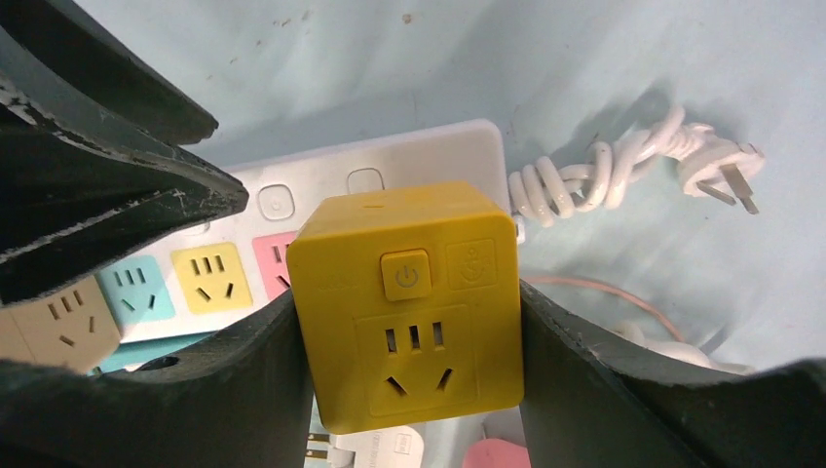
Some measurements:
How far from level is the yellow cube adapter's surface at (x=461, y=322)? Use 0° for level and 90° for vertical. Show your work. Normal (right, down, forward): x=0.06, y=0.24, z=-0.97
Up: x=-0.06, y=0.29, z=-0.96
Result: 7°
